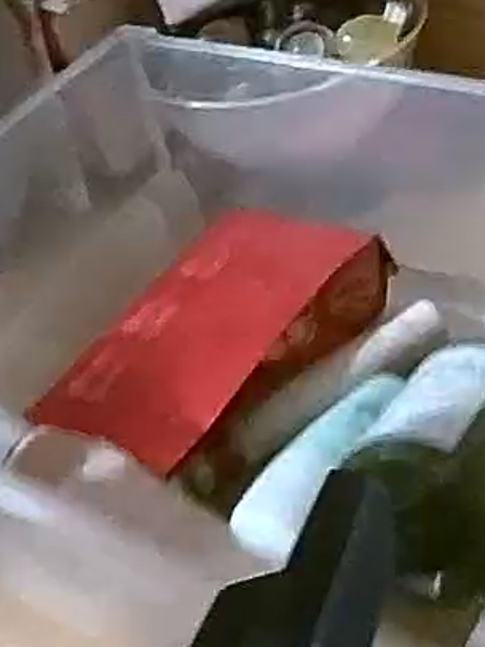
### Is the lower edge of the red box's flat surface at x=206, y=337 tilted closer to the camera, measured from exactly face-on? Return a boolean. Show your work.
Normal (right, down, forward): x=-0.28, y=-0.70, z=-0.66
Result: true

